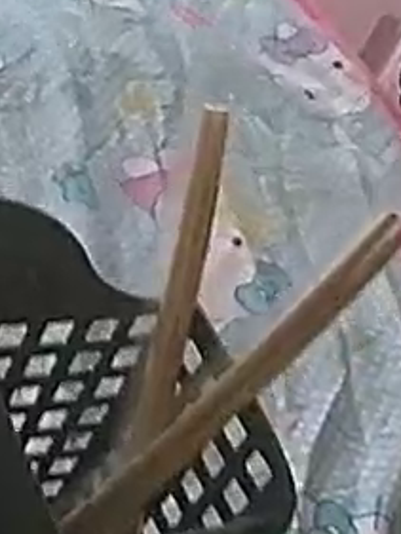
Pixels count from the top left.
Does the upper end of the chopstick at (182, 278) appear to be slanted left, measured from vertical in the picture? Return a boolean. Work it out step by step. Ends: upper (219, 105); lower (142, 449)
Result: False
